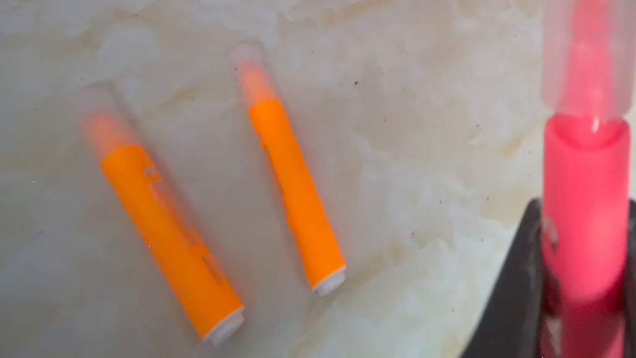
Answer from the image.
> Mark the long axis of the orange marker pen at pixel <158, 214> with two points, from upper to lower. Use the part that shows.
<84, 89> and <229, 335>
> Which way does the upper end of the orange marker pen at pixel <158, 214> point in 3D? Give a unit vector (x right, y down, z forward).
x=-0.57, y=-0.77, z=0.28
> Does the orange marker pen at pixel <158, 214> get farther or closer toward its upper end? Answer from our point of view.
Farther.
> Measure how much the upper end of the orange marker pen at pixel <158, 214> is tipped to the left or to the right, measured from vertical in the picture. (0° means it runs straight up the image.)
To the left by 31°.
